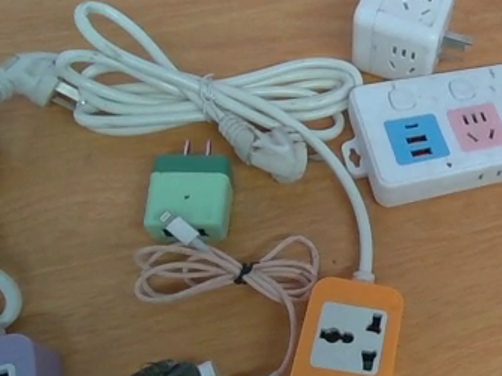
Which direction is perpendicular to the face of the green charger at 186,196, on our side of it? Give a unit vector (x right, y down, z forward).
[-0.11, -0.43, -0.89]

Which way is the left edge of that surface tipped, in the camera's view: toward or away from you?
Away from me.

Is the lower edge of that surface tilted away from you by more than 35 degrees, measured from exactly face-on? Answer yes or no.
No.

